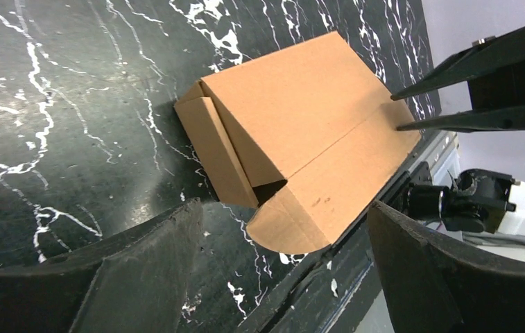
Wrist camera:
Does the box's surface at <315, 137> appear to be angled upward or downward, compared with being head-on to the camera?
Upward.
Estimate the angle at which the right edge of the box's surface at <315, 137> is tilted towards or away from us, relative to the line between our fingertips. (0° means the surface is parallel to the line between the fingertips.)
Away from us by 27°.
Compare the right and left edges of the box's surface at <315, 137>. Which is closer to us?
The left edge.
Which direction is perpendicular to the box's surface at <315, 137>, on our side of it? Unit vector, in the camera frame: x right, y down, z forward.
x=0.39, y=-0.43, z=-0.81
